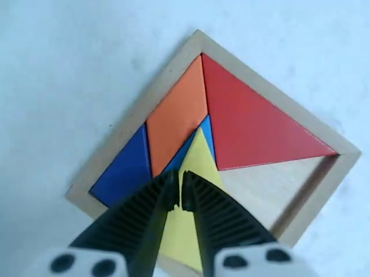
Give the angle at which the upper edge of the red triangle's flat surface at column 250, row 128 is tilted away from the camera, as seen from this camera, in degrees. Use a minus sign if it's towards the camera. 3
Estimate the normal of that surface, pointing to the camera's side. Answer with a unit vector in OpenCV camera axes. [0.03, -0.01, -1.00]
